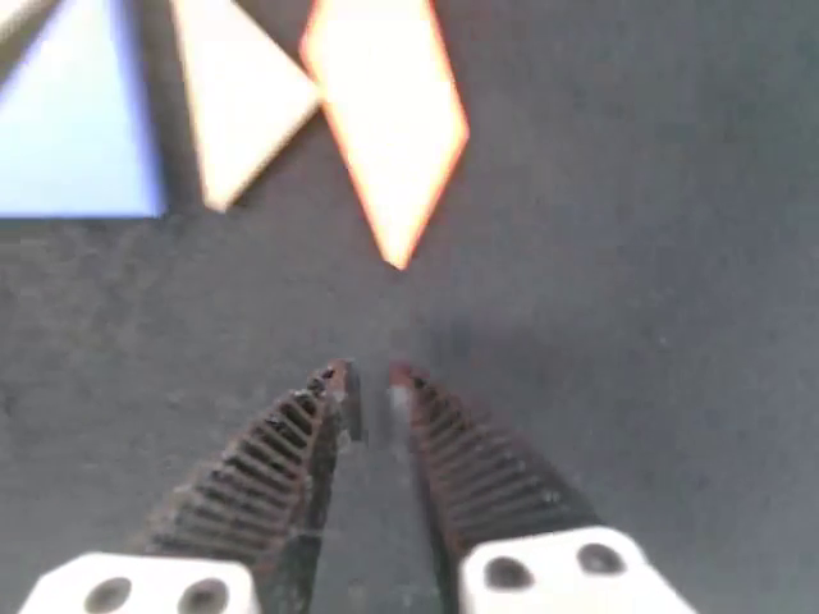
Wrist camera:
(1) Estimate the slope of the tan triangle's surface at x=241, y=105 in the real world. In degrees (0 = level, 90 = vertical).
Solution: 5°.
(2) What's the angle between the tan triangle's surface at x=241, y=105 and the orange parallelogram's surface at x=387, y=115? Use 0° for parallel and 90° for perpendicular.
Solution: 2°.
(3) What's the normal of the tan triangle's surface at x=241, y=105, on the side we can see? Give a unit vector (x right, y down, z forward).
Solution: (0.09, 0.33, -0.94)
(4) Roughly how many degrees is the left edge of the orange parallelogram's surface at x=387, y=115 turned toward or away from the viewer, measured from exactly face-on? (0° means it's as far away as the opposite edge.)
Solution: Toward by 5°.
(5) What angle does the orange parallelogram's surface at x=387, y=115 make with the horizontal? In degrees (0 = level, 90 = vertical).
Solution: 3°.
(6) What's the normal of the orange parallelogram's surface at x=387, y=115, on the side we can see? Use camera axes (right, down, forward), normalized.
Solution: (0.12, 0.34, -0.93)
